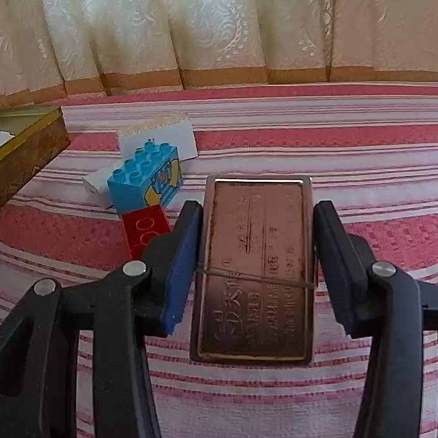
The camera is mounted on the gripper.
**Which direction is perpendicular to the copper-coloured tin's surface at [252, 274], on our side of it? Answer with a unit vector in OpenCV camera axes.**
x=-0.14, y=-0.39, z=-0.91

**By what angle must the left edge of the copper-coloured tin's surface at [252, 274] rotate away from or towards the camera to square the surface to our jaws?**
Turn it towards the camera by 2 degrees

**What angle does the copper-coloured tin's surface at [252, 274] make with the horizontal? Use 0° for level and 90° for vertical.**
26 degrees

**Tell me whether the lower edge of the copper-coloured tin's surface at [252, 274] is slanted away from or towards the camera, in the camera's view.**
Towards

